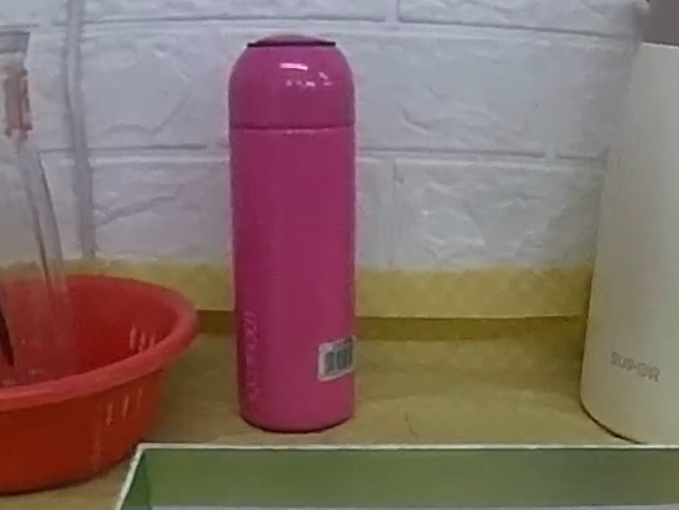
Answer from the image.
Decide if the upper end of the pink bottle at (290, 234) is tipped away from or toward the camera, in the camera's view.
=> toward
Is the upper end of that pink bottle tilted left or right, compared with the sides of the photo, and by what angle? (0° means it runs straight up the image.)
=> 1 deg left
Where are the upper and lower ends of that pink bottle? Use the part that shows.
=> (288, 36) and (293, 433)
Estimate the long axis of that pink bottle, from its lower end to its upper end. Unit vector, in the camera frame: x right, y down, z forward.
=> (0.00, -0.98, -0.21)
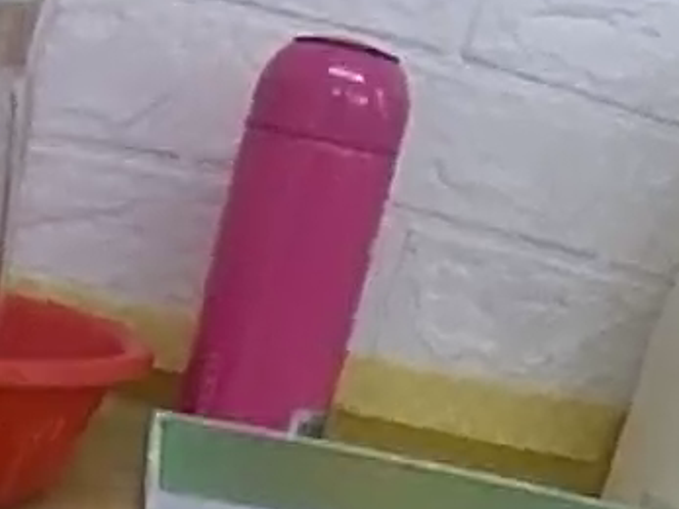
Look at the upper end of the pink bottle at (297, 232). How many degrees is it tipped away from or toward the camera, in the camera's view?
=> 2 deg toward
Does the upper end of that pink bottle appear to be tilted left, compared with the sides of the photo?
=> nope
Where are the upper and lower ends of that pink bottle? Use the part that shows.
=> (348, 41) and (251, 425)
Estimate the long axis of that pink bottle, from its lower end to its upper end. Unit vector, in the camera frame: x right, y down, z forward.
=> (0.23, -0.97, -0.05)
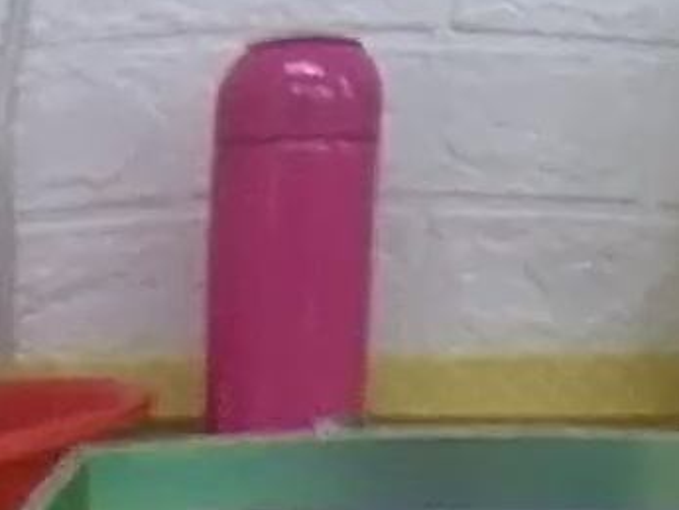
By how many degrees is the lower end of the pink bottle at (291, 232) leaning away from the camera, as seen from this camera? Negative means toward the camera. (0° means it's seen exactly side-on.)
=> 1
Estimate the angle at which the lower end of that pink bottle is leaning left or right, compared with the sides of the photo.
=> 0 deg
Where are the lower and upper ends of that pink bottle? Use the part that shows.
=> (294, 432) and (296, 35)
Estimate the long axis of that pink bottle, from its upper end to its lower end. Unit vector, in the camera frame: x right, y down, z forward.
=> (0.03, 1.00, 0.03)
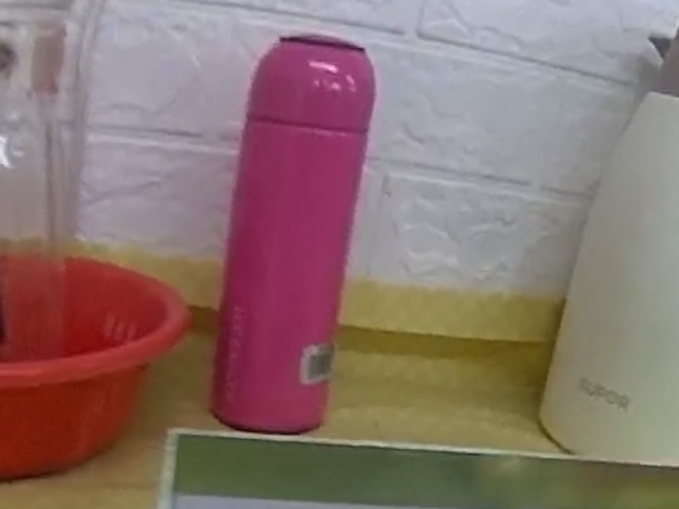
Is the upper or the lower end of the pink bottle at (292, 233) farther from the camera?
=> lower
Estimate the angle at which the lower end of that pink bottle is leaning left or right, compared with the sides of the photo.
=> 9 deg left
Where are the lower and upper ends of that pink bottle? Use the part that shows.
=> (264, 432) and (329, 37)
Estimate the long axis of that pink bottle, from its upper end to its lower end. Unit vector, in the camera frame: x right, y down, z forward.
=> (-0.16, 0.97, 0.18)
